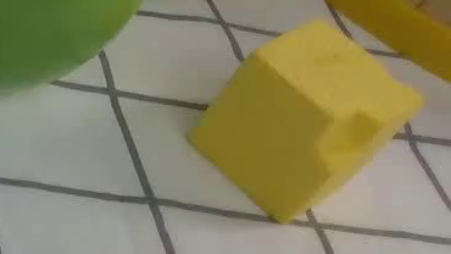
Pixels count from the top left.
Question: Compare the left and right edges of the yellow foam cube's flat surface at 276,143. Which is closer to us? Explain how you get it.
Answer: Normal (right, down, forward): (-0.45, 0.28, -0.85)
Result: The right edge.

